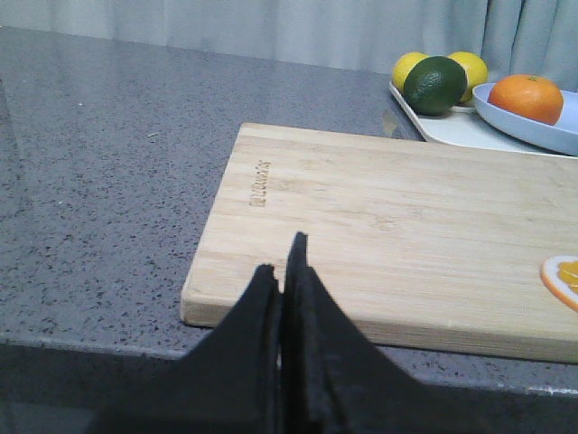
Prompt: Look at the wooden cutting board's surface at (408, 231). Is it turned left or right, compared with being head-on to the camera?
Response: right

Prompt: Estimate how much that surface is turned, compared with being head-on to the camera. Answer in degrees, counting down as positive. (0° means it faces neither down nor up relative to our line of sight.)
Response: -60

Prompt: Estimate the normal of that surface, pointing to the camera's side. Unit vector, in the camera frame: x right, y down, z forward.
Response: [0.11, -0.85, -0.51]

